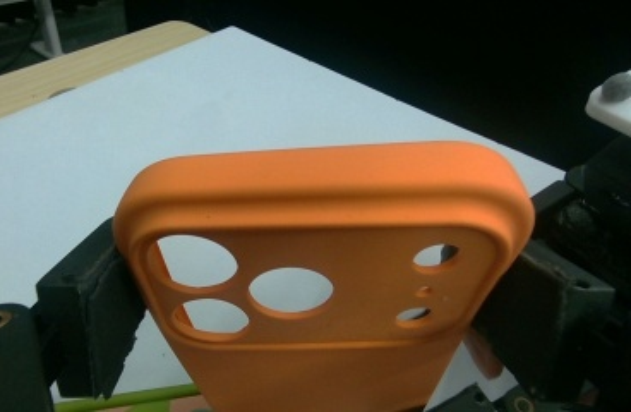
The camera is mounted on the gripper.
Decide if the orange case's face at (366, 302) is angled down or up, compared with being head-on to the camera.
Down.
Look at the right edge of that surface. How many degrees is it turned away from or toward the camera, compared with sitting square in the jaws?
2° toward the camera.
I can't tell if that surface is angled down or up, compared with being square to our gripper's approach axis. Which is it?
Down.
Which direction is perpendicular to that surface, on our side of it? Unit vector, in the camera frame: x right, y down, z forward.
[0.05, 0.67, -0.74]
